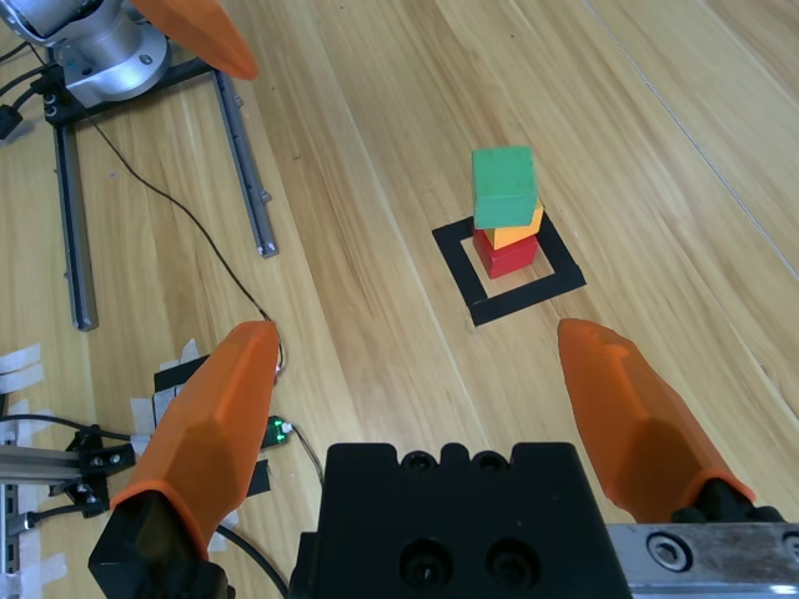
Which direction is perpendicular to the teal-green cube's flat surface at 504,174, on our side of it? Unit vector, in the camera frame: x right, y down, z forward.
x=-0.15, y=-0.37, z=-0.92

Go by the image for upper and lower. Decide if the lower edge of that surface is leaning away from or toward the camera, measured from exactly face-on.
Toward.

